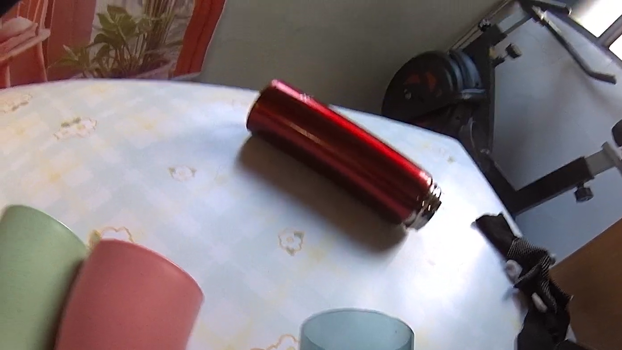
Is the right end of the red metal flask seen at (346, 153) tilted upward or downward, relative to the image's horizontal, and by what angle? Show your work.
Ends: right (432, 215); left (256, 99)
Result: Down by 33 degrees
